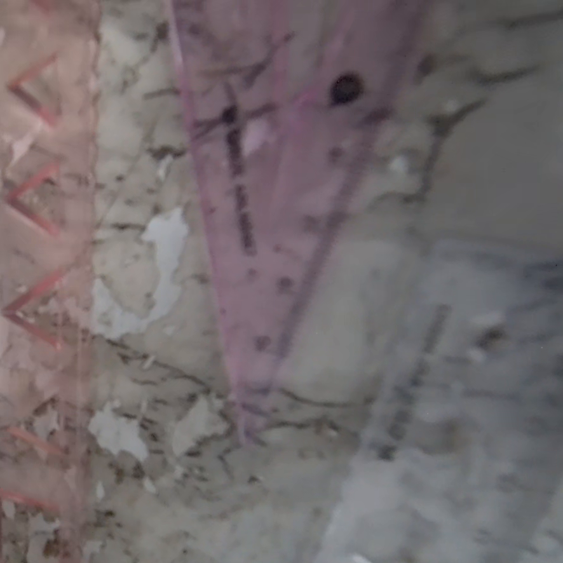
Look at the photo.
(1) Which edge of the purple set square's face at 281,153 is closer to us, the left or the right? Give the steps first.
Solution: Normal (right, down, forward): (0.40, 0.05, -0.92)
Result: The left edge.
